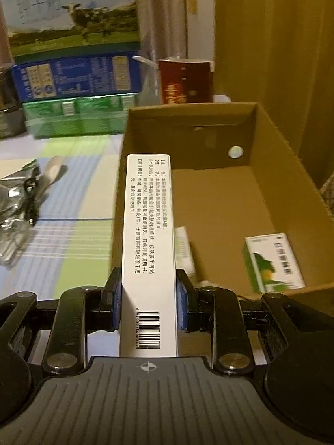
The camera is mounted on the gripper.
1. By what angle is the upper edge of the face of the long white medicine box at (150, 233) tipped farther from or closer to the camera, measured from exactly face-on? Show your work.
Normal (right, down, forward): x=0.07, y=-0.48, z=-0.87
Result: Farther by 27°.
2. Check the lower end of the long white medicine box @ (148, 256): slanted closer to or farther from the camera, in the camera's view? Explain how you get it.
Ends: lower (147, 357); upper (149, 154)
Axis, upper to lower (right, down, forward): x=0.02, y=0.88, z=-0.47
Result: Closer.
